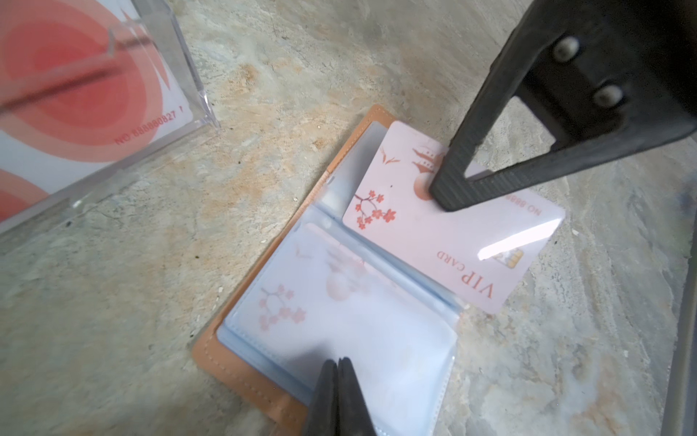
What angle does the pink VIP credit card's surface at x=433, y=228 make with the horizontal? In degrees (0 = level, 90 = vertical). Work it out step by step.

Normal (right, down, forward): (-0.08, -0.13, -0.99)
Up: (0.33, -0.41, -0.85)
Result: 30 degrees

